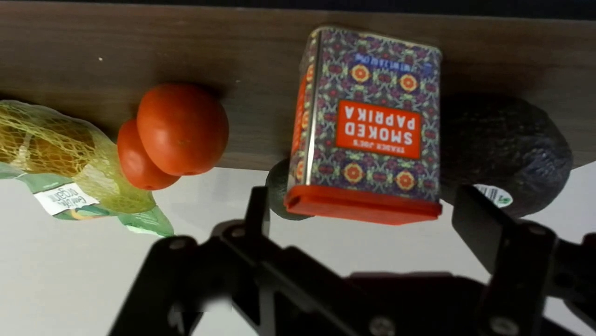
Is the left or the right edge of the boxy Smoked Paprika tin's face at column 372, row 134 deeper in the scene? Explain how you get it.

Normal (right, down, forward): [0.17, -0.19, -0.97]
Result: Right

